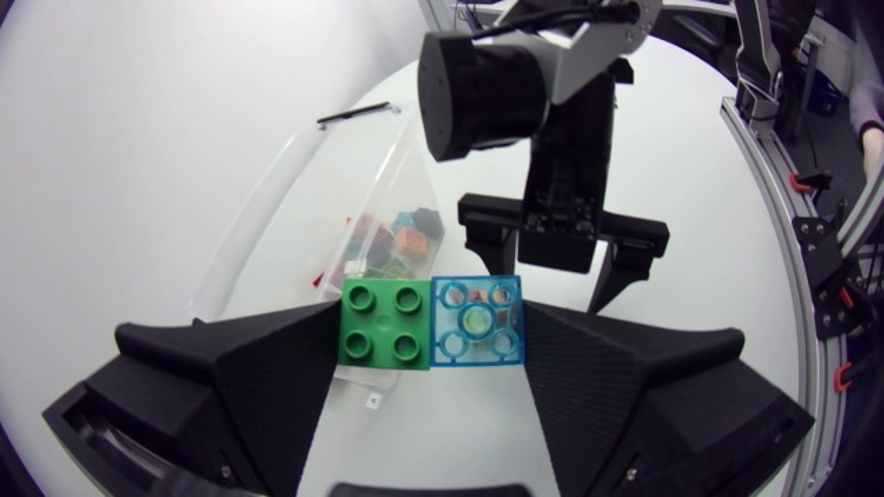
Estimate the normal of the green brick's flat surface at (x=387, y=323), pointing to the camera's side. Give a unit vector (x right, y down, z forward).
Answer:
x=-0.06, y=-0.18, z=-0.98
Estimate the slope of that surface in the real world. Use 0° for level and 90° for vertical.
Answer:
28°.
